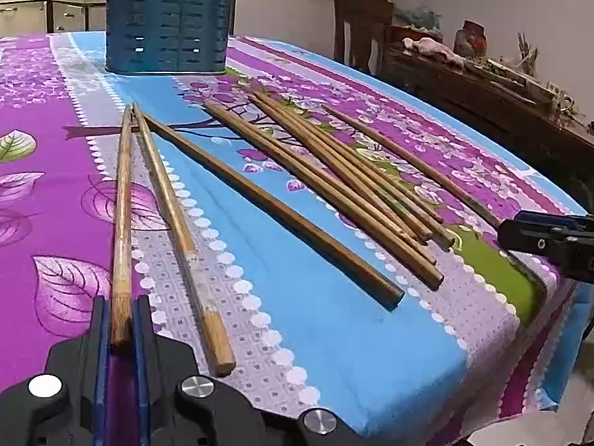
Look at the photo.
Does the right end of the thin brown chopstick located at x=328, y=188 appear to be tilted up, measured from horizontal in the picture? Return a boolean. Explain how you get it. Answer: Ends: right x=441, y=284; left x=204, y=103
Result: False
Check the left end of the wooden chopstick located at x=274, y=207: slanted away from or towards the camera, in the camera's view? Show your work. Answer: Ends: left x=142, y=118; right x=399, y=303
Axis, right to left (right, down, forward): x=-0.73, y=-0.51, z=0.46
Result: Away from the camera
